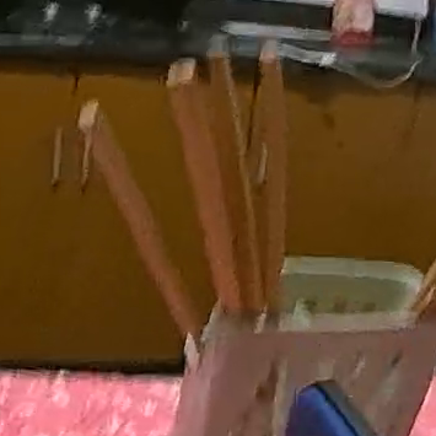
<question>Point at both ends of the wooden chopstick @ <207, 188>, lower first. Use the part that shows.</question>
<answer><231, 315> and <179, 61></answer>
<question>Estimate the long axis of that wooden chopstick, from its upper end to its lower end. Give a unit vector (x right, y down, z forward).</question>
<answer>(0.15, 0.76, 0.63)</answer>
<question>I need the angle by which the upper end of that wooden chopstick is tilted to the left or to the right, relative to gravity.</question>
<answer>17° left</answer>
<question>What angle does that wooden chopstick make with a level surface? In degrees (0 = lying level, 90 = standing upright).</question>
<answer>62°</answer>
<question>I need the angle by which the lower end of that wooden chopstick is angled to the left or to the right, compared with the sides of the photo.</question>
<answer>12° right</answer>
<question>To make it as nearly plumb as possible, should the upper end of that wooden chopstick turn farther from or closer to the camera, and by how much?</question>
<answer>turn it 23° farther from the camera</answer>
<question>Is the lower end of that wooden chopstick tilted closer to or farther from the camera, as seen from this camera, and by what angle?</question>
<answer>38° farther</answer>
